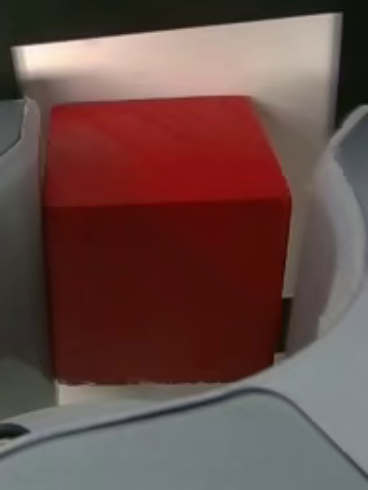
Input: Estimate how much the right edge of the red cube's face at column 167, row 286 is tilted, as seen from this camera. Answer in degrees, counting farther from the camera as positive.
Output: 6
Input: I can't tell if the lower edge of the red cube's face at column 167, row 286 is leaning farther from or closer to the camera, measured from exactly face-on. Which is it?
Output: farther
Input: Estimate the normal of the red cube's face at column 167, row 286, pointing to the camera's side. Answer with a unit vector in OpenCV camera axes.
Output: x=0.11, y=0.51, z=-0.85
